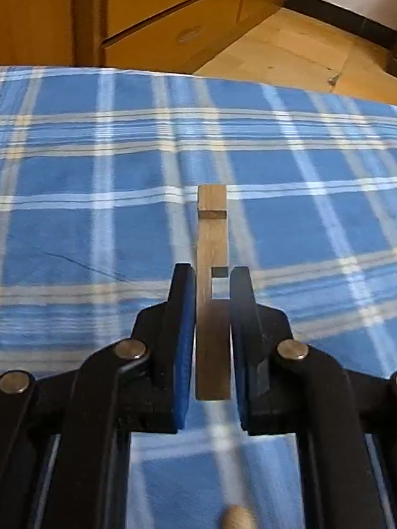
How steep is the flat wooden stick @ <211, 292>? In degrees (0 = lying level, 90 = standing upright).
5°.
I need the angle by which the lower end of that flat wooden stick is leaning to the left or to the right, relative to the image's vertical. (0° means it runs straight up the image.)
1° left.
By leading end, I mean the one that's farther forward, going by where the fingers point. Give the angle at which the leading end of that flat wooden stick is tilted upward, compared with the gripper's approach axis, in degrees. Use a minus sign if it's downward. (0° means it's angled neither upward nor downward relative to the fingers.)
36
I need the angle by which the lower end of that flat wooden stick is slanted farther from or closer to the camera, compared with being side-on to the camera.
23° closer.
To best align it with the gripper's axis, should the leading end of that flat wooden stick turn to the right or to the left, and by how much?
Turn it 1° left.
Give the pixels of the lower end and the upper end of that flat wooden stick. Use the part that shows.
<210, 400> and <212, 184>
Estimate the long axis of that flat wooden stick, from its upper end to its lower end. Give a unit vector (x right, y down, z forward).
x=-0.03, y=0.90, z=-0.43
